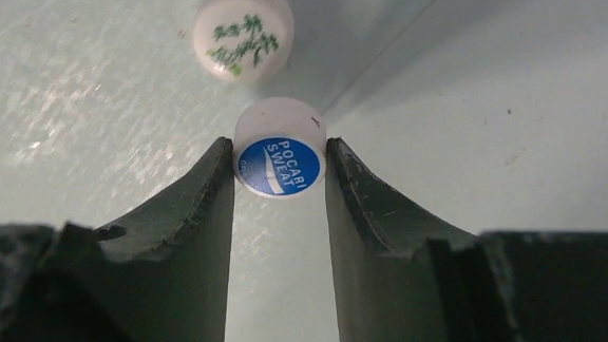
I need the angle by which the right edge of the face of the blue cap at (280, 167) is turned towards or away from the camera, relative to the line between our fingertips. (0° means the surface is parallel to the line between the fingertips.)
1 degree towards
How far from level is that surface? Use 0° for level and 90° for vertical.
4 degrees
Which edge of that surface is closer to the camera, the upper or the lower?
upper
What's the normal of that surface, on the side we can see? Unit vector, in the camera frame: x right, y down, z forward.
x=0.02, y=0.65, z=-0.76
